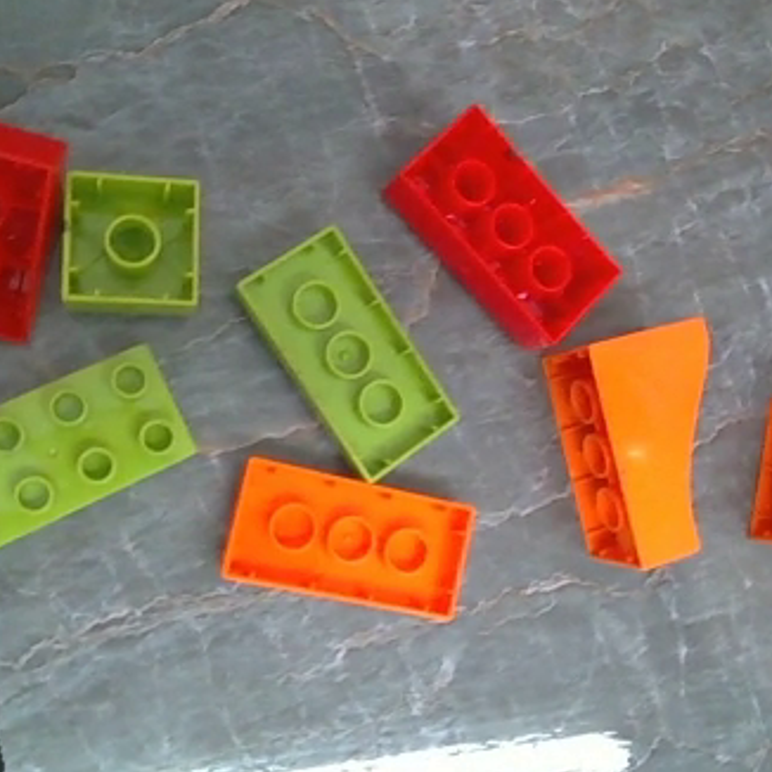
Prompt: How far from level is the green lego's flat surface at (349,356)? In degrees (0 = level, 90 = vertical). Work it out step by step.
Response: Normal (right, down, forward): [0.24, -0.05, -0.97]
Up: [0.27, -0.07, -0.96]
Result: 2 deg.

